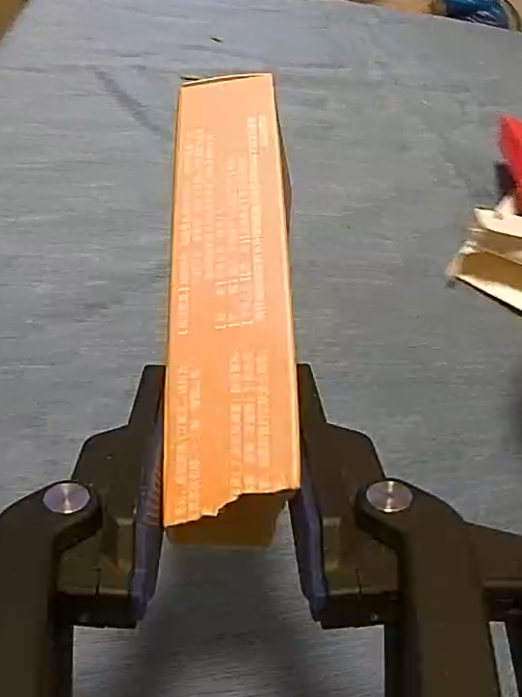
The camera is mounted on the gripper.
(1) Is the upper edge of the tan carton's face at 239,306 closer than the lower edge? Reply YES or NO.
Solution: NO
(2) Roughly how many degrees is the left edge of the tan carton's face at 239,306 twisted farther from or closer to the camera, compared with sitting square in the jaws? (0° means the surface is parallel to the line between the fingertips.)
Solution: 11° farther
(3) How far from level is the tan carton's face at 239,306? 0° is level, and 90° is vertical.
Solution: 24°
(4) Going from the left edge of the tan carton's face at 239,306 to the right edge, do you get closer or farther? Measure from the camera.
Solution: Closer
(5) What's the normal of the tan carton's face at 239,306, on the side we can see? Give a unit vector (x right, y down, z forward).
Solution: (-0.13, -0.38, -0.91)
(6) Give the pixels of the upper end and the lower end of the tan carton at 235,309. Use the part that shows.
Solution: 236,72 and 233,545
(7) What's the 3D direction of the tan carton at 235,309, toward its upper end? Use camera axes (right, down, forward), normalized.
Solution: (-0.01, -0.92, 0.39)
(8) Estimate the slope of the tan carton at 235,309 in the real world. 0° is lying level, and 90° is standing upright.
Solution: 17°
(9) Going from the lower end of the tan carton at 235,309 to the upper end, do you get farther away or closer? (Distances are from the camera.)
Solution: Farther away
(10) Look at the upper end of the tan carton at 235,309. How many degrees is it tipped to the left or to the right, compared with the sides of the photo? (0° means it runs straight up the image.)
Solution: 0°
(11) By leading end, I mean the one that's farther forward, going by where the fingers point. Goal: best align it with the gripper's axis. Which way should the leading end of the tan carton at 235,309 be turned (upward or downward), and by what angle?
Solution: Turn it 40° down
